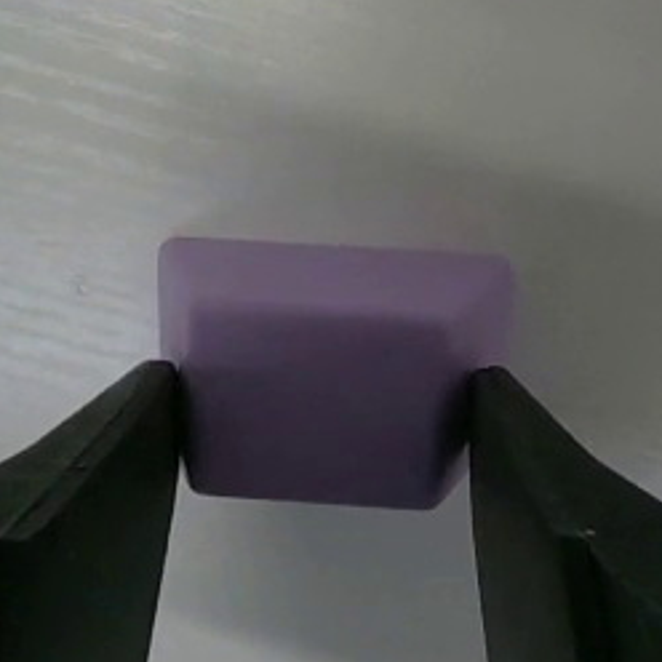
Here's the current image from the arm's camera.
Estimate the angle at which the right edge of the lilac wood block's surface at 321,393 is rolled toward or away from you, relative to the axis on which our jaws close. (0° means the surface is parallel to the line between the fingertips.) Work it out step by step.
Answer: Normal (right, down, forward): x=-0.09, y=0.39, z=-0.92
Line between the fingertips: x=1.00, y=0.00, z=-0.04
Result: toward by 3 deg
